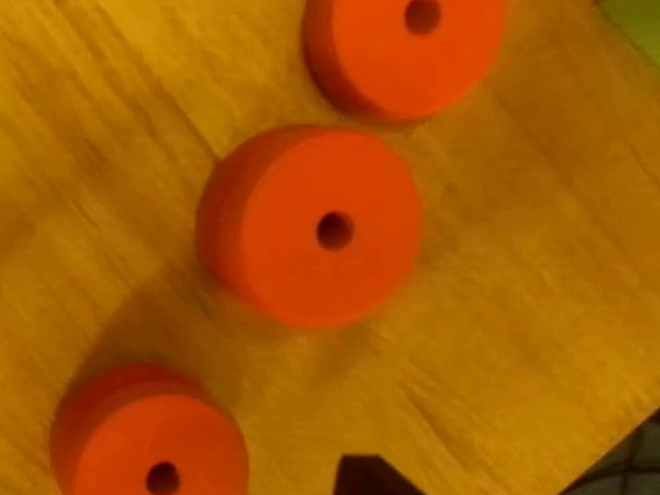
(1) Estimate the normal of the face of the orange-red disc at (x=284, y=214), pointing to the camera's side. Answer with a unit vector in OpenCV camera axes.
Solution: [0.48, 0.09, -0.87]
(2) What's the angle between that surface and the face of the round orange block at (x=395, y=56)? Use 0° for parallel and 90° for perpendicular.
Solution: 0 degrees
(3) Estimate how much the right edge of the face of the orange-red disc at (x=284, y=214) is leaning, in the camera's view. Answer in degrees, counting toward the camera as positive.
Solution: -26
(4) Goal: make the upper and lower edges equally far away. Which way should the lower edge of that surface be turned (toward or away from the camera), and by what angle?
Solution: Turn it toward the camera by 4 degrees
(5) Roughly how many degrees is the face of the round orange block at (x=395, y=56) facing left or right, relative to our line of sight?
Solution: Right by 32 degrees
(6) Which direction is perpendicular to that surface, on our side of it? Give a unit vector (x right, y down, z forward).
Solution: [0.48, 0.10, -0.87]
